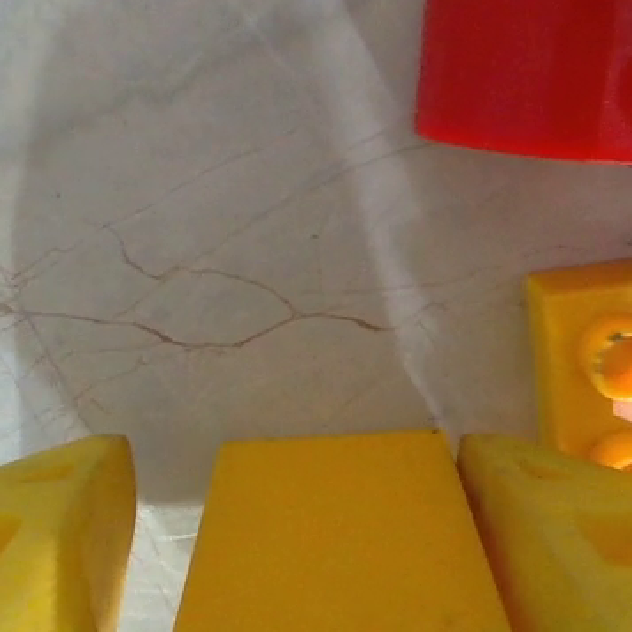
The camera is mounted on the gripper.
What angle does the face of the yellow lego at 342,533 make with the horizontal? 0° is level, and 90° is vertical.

87 degrees

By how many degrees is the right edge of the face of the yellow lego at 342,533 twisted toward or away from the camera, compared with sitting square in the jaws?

2 degrees toward

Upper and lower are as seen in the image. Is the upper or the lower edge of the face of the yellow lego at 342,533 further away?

upper

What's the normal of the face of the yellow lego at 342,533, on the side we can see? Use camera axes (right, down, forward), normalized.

[-0.04, -0.95, -0.31]

